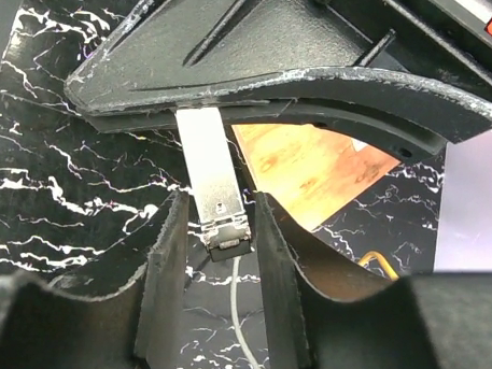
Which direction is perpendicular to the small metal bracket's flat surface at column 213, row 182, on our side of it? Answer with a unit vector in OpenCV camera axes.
[0.06, -0.10, -0.99]
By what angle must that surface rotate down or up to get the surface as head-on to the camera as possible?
turn it 6 degrees down
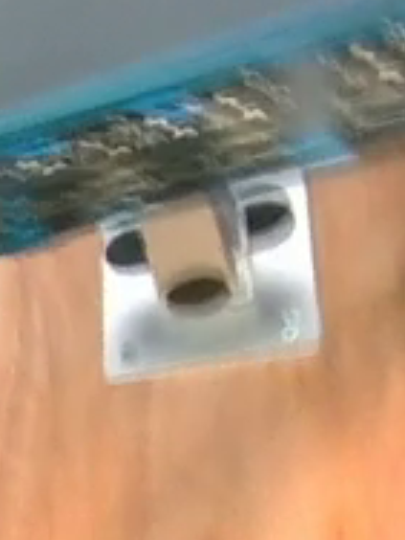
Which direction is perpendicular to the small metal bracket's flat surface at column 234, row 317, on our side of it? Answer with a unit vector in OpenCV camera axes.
[-0.16, -0.57, -0.81]
